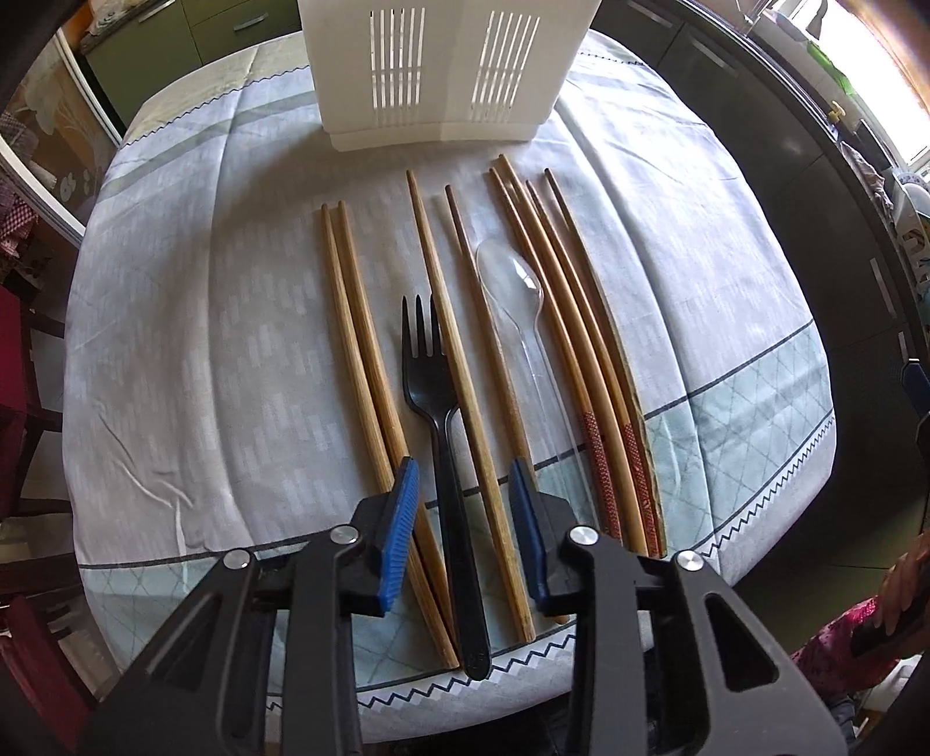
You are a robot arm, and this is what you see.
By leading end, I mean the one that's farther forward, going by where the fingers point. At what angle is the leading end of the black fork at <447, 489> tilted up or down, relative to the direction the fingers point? Up by 59 degrees.
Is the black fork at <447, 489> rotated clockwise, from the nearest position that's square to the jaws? No.
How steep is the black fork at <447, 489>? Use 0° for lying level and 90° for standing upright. 5 degrees.
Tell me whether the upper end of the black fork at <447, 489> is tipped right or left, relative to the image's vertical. Left.
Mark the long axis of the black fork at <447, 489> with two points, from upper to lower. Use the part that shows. <415, 295> and <485, 678>
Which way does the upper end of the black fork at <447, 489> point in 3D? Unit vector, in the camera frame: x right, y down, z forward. (-0.18, -0.95, 0.27)
